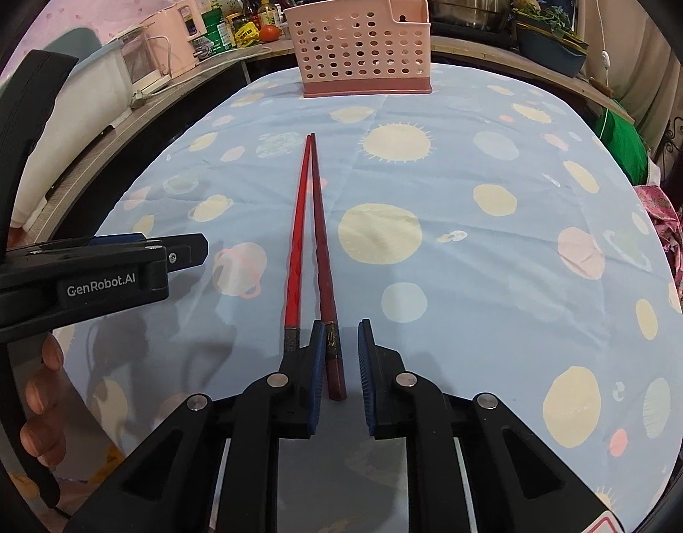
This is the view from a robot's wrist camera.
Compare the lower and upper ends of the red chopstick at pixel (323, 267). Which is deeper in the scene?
upper
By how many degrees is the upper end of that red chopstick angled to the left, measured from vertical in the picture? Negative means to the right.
6
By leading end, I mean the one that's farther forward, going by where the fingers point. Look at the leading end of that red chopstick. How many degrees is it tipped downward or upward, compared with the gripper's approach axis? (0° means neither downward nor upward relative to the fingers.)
40° up
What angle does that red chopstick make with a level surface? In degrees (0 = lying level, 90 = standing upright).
1°
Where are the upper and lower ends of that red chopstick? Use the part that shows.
(312, 133) and (339, 400)
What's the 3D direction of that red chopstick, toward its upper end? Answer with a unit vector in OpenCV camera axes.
(-0.12, -0.82, 0.56)
